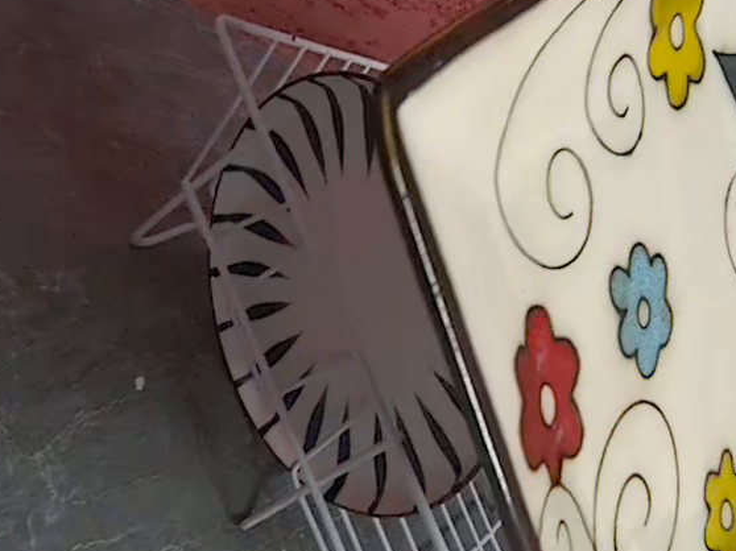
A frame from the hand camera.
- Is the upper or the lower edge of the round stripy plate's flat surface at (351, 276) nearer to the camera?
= the upper edge
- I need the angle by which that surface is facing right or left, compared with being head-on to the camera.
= left by 44 degrees
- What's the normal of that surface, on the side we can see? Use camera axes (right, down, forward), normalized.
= [-0.67, 0.18, -0.72]
